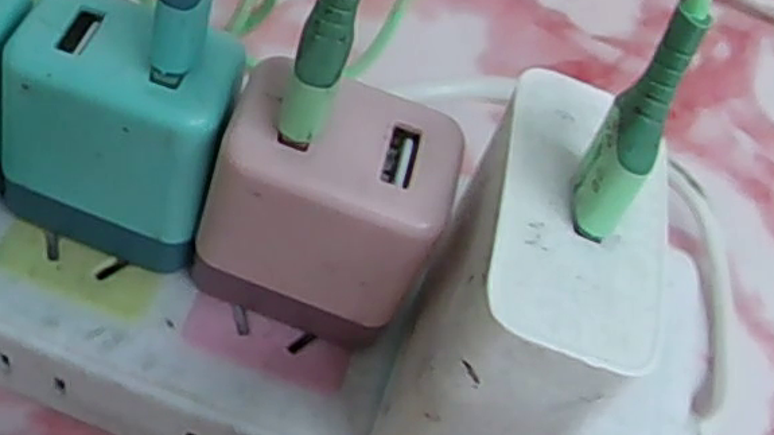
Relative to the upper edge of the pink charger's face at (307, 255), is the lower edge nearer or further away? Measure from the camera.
Further away.
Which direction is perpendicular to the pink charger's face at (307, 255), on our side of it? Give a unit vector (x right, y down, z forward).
[-0.24, 0.75, -0.61]
